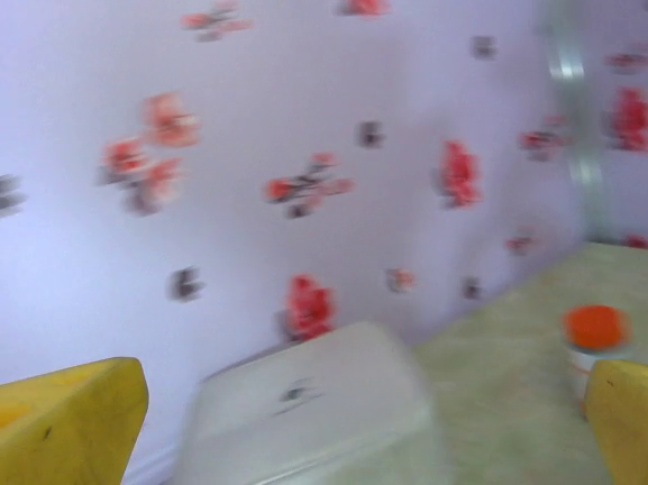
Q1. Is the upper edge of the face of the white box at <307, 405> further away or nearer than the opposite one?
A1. Further away

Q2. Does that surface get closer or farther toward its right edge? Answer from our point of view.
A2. Closer

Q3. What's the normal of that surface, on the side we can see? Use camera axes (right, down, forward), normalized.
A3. [-0.29, -0.92, -0.26]

